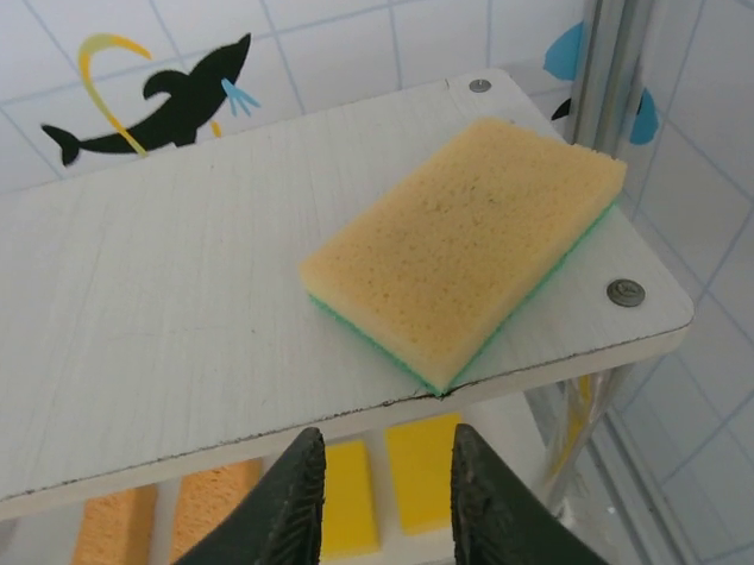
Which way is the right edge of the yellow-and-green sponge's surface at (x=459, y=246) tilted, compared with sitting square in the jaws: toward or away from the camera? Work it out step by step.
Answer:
Normal (right, down, forward): x=-0.17, y=-0.62, z=-0.76
Line between the fingertips: x=1.00, y=-0.01, z=-0.02
Result: toward
